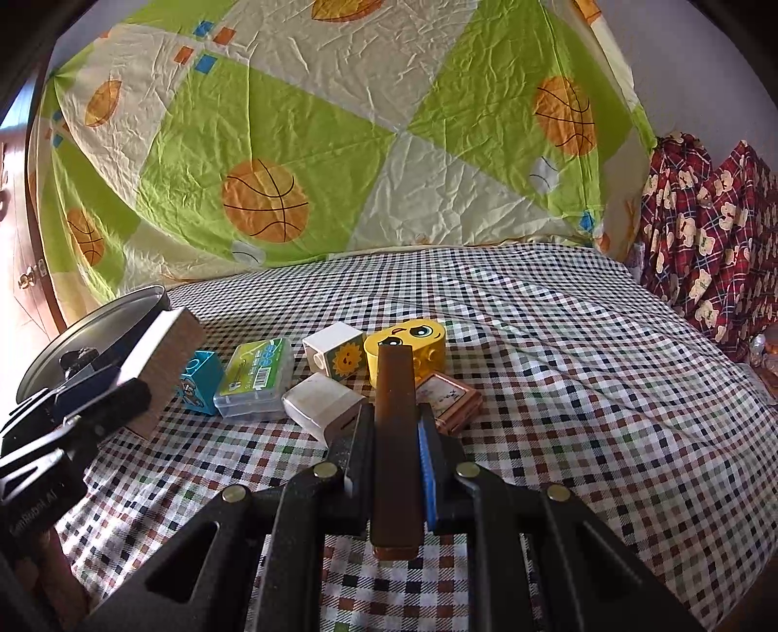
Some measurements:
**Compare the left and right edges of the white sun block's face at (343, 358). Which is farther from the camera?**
the right edge

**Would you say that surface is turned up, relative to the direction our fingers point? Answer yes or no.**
no

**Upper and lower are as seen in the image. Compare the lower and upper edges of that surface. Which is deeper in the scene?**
the lower edge

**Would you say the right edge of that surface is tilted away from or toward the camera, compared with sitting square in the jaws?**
away from the camera

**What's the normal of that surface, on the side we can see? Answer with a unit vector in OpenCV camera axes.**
[0.69, 0.25, -0.68]

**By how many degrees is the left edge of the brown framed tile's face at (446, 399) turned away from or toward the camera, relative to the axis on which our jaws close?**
8° away from the camera

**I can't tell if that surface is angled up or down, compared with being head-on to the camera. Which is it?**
up

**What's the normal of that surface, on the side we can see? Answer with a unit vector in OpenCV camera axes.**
[-0.13, -0.88, -0.46]

